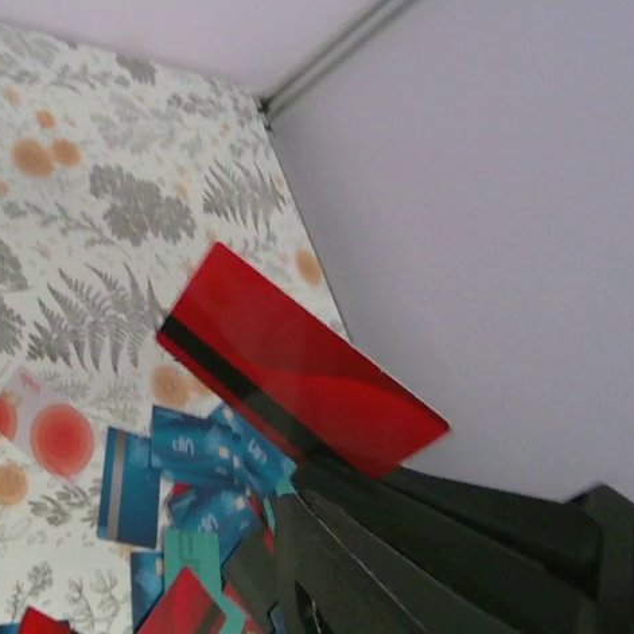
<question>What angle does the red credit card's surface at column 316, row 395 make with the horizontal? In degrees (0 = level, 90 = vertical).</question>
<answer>89 deg</answer>
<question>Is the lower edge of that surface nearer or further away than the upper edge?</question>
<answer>Further away</answer>
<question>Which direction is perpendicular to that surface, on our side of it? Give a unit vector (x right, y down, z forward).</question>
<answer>x=-0.30, y=0.51, z=-0.81</answer>
